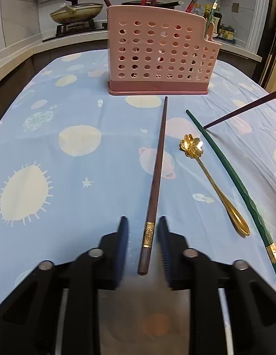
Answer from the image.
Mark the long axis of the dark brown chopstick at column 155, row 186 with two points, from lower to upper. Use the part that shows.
column 141, row 275 and column 166, row 96
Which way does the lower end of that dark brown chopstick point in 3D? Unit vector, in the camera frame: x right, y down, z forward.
(-0.17, 0.80, -0.57)
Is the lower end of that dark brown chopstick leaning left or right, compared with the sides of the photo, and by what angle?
left by 8°
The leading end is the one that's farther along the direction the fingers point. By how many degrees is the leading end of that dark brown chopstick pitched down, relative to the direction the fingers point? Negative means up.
-39
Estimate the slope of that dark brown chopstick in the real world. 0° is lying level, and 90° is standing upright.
0°
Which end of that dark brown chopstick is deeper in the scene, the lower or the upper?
the upper end
